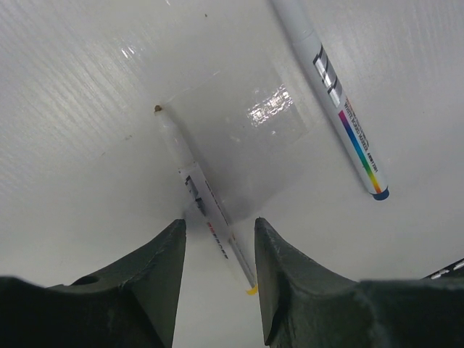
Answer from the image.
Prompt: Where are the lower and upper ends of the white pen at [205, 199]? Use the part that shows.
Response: [253, 294] and [157, 105]

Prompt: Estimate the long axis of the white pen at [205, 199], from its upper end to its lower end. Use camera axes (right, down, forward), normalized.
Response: [0.35, 0.82, 0.45]

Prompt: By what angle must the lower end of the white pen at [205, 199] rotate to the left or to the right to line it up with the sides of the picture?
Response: Turn it 27° to the left.

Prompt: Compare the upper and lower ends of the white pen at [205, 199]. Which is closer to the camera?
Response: The upper end.

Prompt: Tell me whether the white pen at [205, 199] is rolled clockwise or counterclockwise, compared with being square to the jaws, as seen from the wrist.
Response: Counterclockwise.

